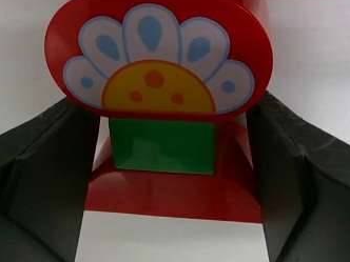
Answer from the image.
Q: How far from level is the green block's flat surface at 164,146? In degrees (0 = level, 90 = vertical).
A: 10 degrees
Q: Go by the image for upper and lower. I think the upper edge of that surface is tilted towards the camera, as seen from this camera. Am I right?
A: yes
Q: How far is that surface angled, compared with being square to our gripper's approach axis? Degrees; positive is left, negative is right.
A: 7
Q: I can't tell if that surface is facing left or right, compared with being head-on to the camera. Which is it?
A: left
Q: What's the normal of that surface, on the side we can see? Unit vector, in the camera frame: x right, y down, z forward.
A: (-0.13, 0.58, -0.80)
